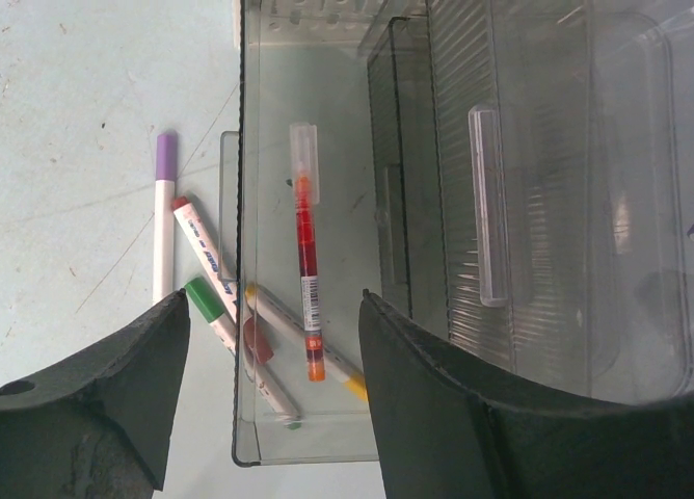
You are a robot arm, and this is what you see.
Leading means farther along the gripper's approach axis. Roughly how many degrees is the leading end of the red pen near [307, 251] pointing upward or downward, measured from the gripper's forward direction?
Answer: 38 deg upward
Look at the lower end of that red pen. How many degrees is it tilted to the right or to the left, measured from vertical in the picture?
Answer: 3 deg to the right
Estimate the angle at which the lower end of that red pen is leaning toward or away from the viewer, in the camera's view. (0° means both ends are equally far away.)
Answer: 1 deg toward the viewer
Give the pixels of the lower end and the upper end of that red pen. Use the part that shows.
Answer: [314, 381] and [300, 122]
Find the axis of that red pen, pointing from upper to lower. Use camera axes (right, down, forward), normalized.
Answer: (0.06, 1.00, -0.01)
